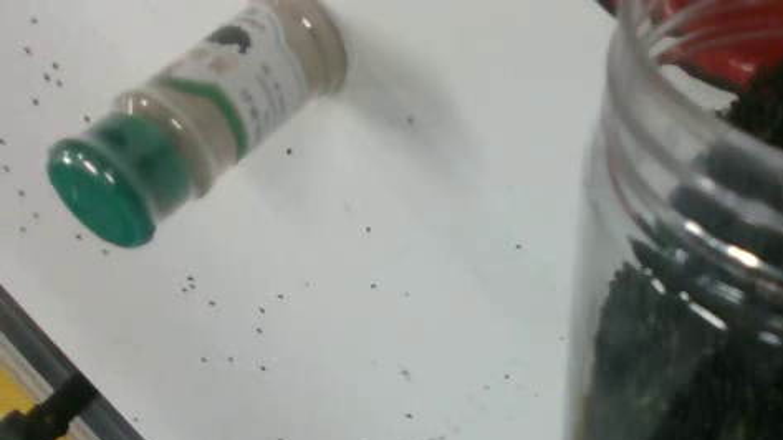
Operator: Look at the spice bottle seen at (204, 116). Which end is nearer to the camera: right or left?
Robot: the left end
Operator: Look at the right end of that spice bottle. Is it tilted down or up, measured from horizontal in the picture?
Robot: up
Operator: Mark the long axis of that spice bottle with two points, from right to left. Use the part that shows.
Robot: (327, 16) and (77, 217)
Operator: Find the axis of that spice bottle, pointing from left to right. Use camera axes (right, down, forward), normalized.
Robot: (0.56, -0.59, 0.58)
